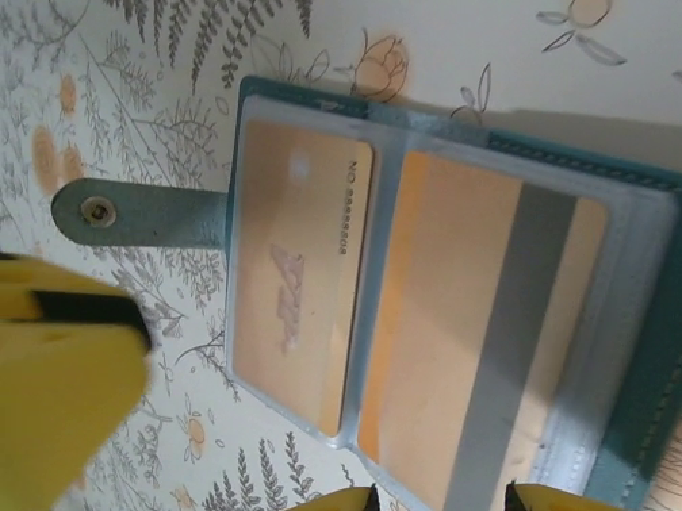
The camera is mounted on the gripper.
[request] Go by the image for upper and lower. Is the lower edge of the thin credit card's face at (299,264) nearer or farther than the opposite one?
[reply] farther
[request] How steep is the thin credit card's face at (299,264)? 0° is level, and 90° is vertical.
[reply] 1 degree
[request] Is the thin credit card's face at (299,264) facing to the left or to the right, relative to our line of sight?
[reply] to the left
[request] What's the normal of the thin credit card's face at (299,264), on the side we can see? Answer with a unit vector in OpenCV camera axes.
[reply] x=-0.74, y=0.09, z=-0.67
